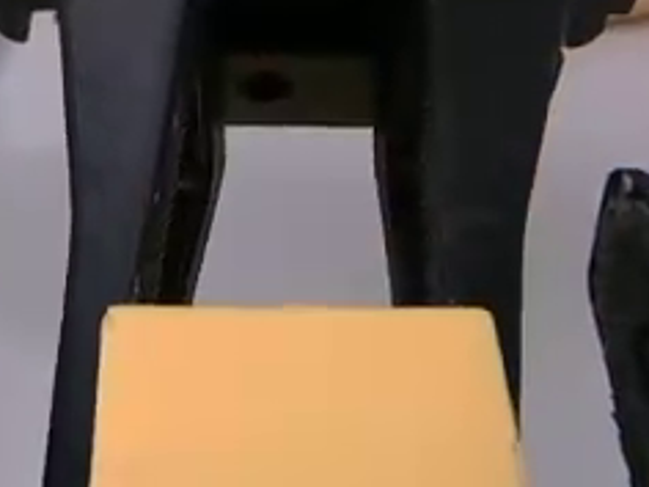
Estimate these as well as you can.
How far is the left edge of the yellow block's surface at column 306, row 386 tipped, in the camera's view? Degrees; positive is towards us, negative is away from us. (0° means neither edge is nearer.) 5
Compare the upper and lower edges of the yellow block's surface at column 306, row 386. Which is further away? the upper edge
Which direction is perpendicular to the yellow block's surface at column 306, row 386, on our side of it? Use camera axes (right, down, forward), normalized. x=0.09, y=-0.44, z=-0.89
